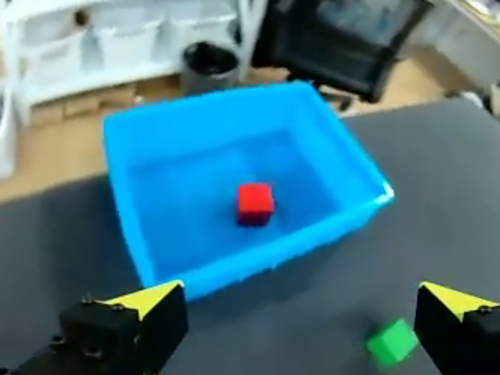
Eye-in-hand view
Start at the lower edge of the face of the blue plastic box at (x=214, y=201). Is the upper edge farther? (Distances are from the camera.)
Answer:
Yes
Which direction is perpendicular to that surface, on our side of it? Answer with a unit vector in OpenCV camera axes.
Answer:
[0.19, -0.55, -0.81]
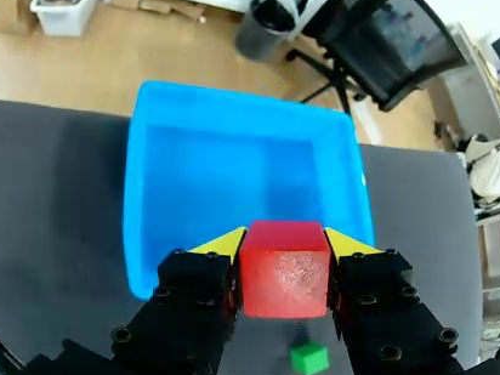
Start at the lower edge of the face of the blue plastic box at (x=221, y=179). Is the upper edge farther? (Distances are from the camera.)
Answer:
Yes
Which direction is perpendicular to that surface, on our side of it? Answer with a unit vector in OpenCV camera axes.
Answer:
[0.38, -0.16, -0.91]
